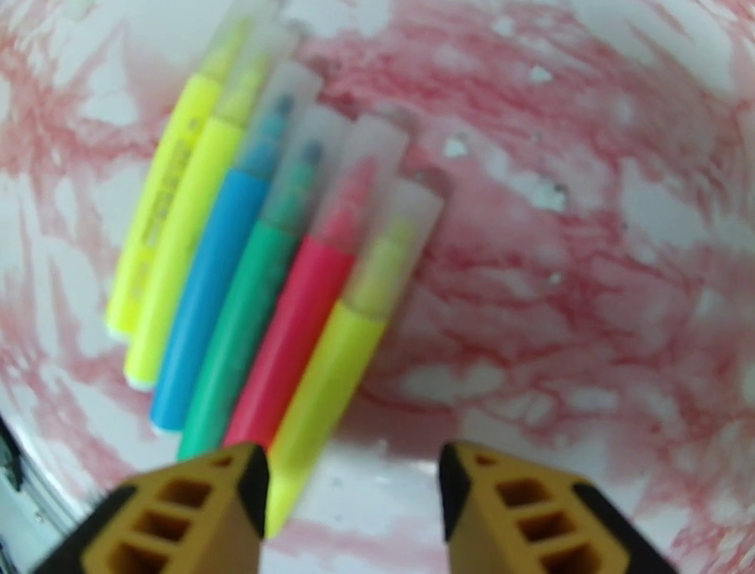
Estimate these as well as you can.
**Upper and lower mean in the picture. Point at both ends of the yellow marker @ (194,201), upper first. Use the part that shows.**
(280,24) and (139,390)

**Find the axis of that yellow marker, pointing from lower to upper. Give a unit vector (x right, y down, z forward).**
(0.41, -0.90, -0.13)

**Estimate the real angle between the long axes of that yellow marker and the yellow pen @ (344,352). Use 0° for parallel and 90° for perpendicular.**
1°

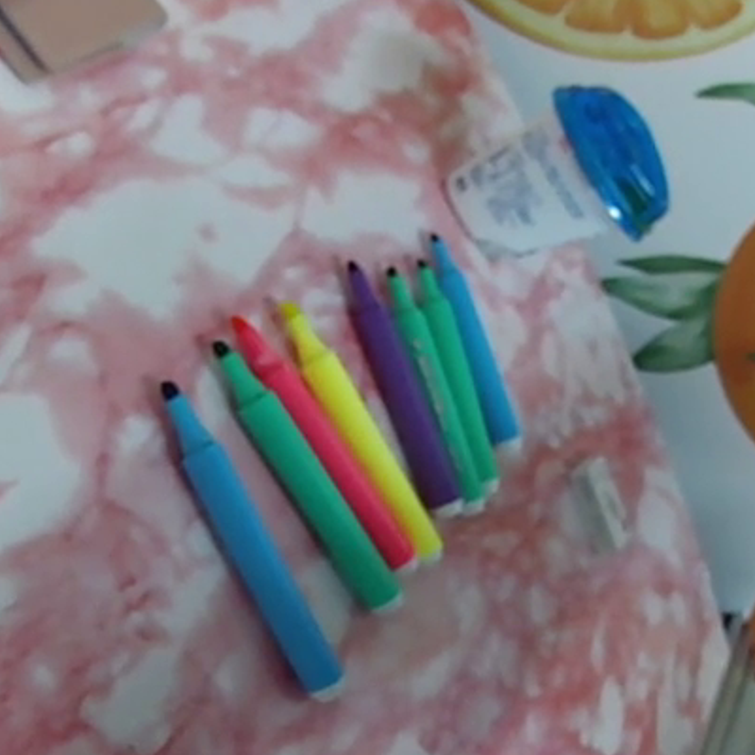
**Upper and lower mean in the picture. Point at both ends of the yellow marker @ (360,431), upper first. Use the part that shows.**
(283,305) and (436,559)

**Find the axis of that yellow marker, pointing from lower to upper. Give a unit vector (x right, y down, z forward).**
(-0.51, -0.86, -0.08)

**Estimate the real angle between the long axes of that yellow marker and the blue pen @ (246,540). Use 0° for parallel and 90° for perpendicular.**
5°

